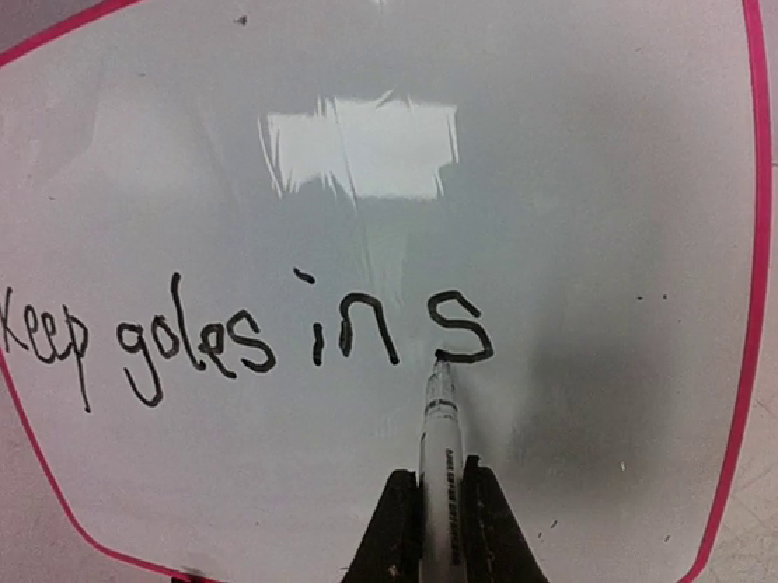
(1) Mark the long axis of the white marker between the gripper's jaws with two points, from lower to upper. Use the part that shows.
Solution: <443, 582> and <439, 360>
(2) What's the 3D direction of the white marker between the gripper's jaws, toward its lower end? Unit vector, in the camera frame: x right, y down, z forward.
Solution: x=-0.10, y=0.22, z=-0.97
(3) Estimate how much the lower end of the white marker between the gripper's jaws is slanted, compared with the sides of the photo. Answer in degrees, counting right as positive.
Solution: 1
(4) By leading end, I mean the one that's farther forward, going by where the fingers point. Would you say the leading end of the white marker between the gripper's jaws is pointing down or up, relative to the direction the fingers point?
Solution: Down
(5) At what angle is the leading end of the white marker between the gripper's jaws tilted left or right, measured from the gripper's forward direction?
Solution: 0°
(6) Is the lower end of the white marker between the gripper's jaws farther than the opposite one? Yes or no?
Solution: No
